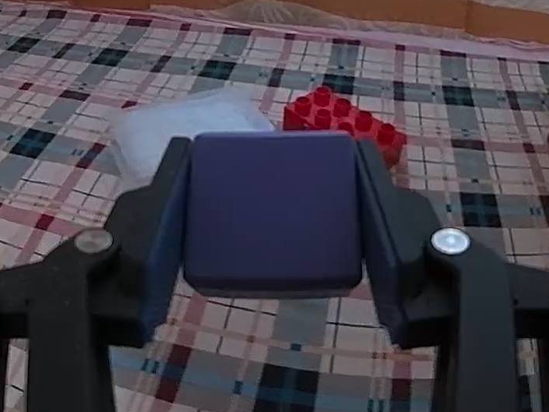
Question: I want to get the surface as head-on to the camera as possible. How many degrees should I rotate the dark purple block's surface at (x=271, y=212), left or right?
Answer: 0 degrees.

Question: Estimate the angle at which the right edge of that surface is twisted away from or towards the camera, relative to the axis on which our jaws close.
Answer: 1 degree towards.

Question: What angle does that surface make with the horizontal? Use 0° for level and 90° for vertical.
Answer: 26 degrees.

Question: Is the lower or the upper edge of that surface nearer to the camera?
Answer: Lower.

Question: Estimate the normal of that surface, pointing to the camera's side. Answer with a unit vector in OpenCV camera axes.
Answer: x=0.00, y=-0.28, z=-0.96

